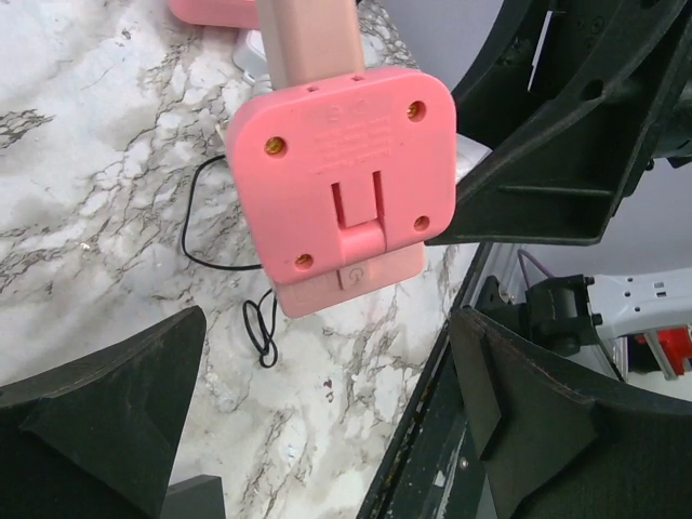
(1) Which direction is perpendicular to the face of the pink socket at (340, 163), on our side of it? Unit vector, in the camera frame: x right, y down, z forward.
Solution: x=0.31, y=0.50, z=-0.81
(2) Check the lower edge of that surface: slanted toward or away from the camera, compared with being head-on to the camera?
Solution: Away
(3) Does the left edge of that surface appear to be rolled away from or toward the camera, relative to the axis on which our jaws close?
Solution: Toward
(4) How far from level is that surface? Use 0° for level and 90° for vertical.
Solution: 52 degrees
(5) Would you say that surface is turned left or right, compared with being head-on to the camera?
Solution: Right
